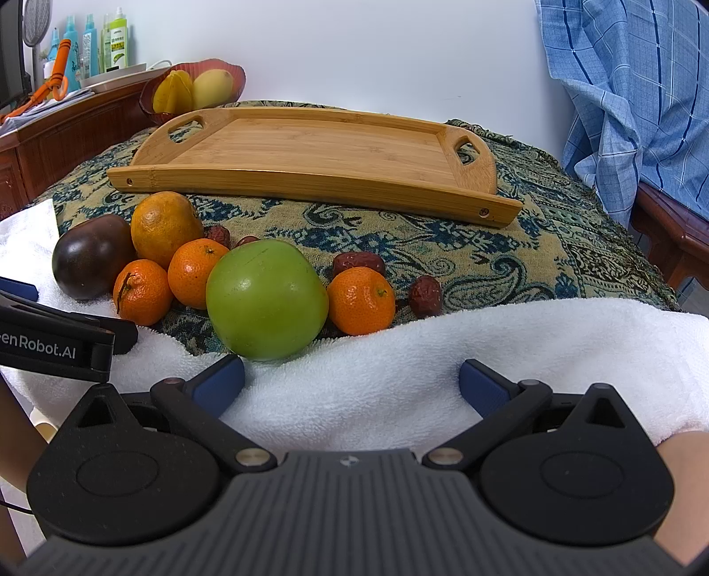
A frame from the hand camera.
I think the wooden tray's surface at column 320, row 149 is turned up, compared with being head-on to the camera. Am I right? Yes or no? yes
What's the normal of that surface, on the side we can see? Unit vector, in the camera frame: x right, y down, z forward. (0.08, -0.75, -0.66)
